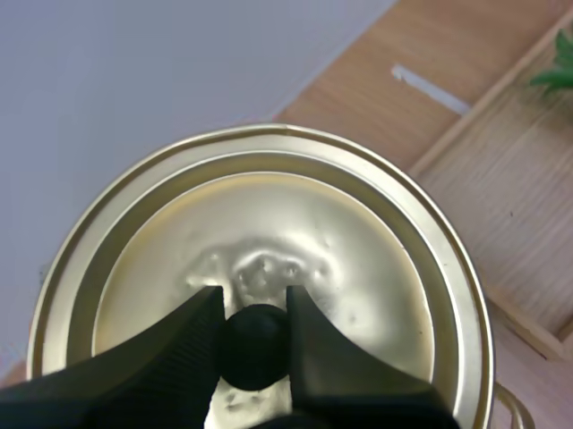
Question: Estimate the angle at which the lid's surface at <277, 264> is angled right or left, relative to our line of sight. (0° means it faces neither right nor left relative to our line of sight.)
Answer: left by 7 deg

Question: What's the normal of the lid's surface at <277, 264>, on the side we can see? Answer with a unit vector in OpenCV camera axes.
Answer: x=-0.09, y=-0.22, z=-0.97

